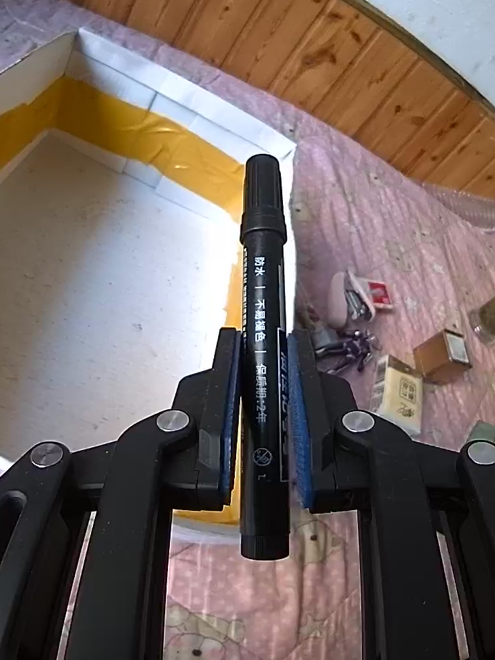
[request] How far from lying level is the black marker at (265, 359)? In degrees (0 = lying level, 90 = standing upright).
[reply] 13 degrees
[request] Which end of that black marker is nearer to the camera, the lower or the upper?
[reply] lower
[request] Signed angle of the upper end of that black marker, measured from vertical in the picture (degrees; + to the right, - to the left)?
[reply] 0
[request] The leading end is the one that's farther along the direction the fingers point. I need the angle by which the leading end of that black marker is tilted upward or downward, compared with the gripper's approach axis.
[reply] up by 45 degrees
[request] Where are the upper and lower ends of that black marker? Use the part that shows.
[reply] (265, 154) and (263, 560)
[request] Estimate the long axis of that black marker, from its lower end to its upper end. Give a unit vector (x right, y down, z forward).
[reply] [0.02, -0.96, 0.27]
